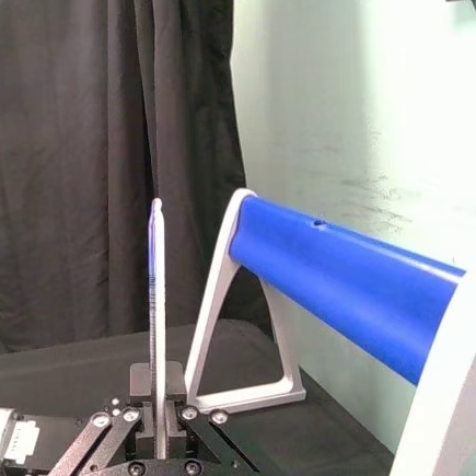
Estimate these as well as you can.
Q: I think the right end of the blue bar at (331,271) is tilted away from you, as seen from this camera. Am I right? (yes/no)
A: no
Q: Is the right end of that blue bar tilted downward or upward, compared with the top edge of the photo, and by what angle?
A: down by 31°
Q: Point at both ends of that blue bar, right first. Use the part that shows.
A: (449,342) and (235,214)
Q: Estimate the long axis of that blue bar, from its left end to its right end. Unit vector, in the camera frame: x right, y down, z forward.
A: [0.40, 0.30, -0.87]
